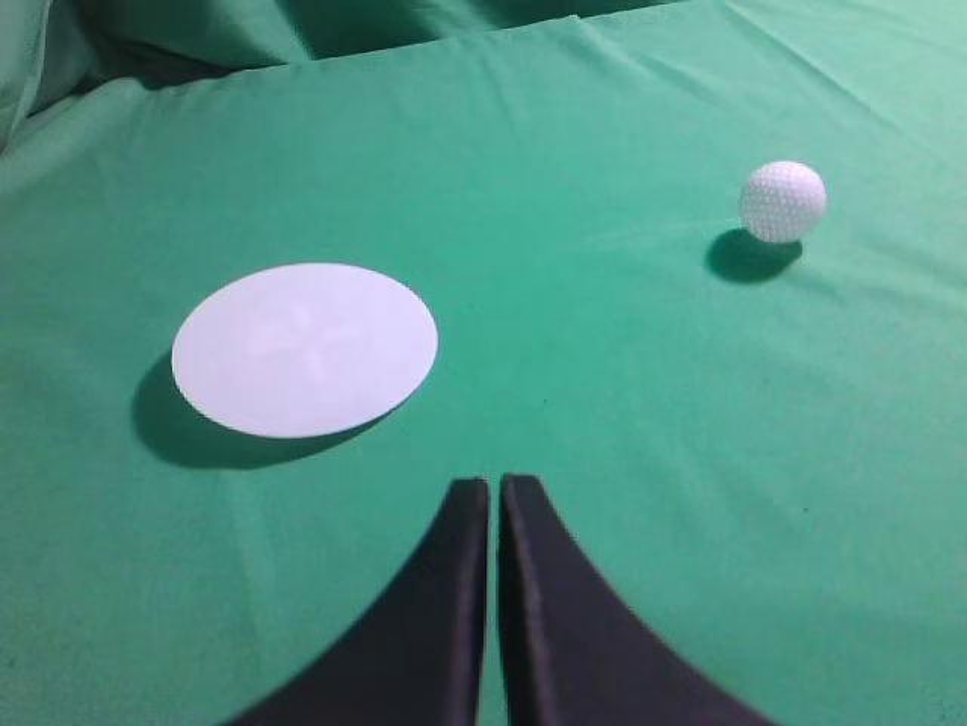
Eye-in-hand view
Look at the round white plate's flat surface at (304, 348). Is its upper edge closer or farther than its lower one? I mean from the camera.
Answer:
farther
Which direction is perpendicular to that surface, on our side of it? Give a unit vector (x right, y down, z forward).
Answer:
[0.01, -0.73, -0.69]
